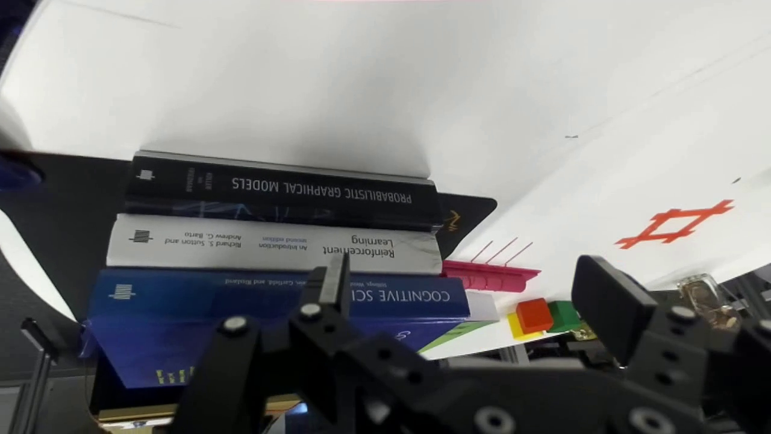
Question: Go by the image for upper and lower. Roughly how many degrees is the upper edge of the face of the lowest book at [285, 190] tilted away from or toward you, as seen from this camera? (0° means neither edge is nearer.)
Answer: 32° away from me

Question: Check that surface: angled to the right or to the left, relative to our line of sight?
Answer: To the right

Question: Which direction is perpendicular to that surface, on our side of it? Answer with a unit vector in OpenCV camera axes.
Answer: x=0.36, y=-0.47, z=-0.81

